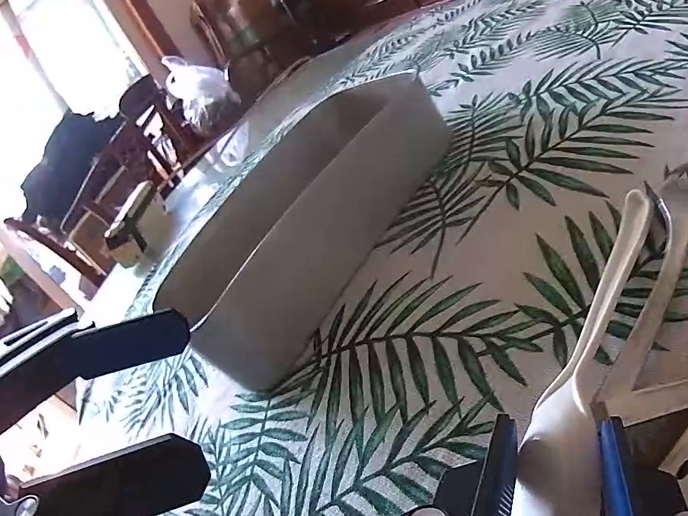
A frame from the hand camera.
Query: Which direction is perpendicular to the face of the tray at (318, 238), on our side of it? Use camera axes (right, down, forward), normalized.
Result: x=0.58, y=0.10, z=-0.81
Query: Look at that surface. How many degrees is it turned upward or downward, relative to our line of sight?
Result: 5° down
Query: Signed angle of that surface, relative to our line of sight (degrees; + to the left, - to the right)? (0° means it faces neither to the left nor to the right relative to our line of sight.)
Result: -33
